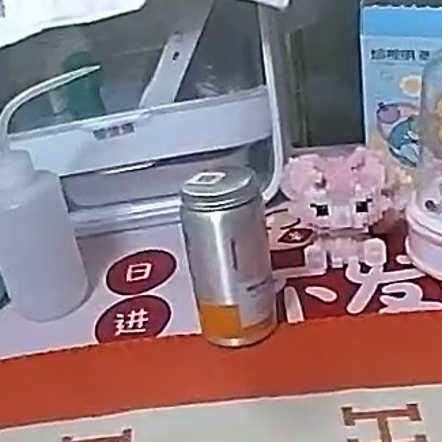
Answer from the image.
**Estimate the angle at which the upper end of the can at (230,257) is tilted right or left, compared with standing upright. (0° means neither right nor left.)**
2° right.

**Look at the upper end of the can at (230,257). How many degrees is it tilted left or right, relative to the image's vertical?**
8° left.

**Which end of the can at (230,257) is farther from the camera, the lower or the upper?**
The lower end.

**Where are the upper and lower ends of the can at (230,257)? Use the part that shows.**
(218,168) and (242,346)

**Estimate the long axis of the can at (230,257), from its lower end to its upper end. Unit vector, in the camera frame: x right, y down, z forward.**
[-0.14, -0.92, -0.36]

